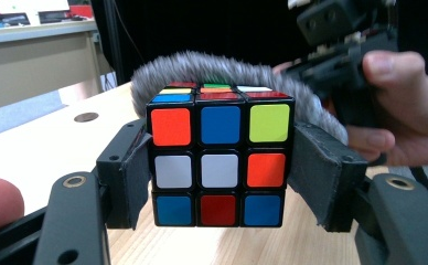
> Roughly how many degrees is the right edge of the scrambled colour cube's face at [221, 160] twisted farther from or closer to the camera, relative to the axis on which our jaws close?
3 degrees closer to the camera
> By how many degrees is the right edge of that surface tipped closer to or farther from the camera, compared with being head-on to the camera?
4 degrees farther from the camera
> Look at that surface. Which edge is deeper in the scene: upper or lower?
The lower edge
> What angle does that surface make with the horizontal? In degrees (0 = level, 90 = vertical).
78 degrees
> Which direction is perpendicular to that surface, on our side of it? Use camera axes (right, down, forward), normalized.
x=0.03, y=0.29, z=-0.96
